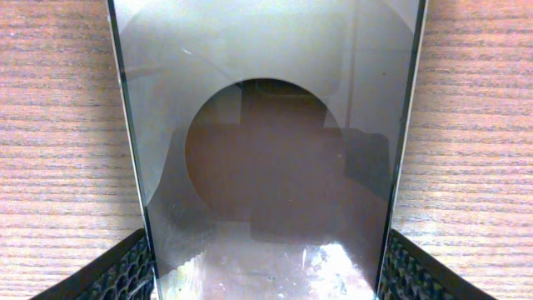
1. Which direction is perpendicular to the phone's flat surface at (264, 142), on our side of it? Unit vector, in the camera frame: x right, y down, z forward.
(0.01, 0.30, -0.95)
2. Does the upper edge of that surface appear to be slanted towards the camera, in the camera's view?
yep
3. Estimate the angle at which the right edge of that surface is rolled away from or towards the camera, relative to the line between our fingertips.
away from the camera by 1 deg
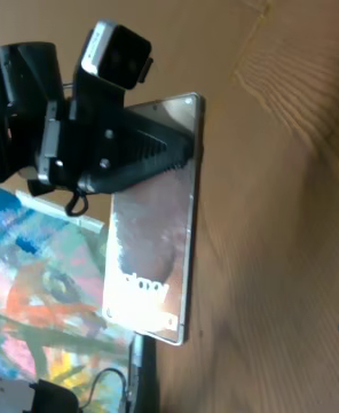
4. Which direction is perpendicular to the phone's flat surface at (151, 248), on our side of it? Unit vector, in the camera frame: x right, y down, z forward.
(-0.64, -0.04, -0.77)
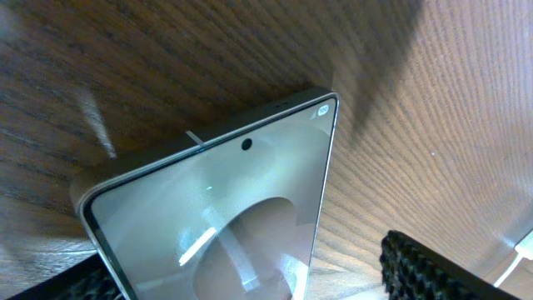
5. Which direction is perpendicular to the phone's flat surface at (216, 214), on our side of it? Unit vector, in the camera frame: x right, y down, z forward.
(0.58, 0.45, -0.68)
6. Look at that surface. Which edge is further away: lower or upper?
the lower edge
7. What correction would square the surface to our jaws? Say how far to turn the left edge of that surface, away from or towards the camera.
turn it away from the camera by 36 deg
